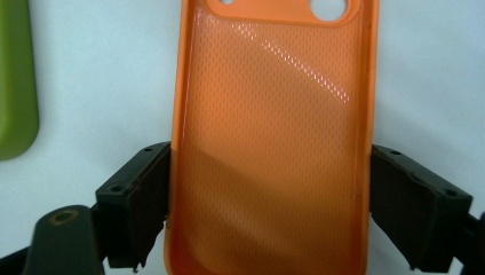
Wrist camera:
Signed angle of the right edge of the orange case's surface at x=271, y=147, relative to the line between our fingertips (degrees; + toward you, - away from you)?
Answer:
2
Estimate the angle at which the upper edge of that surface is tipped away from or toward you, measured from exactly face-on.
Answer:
away from me by 1 deg
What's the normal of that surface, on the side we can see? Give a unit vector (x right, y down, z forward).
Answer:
(-0.03, -0.06, -1.00)
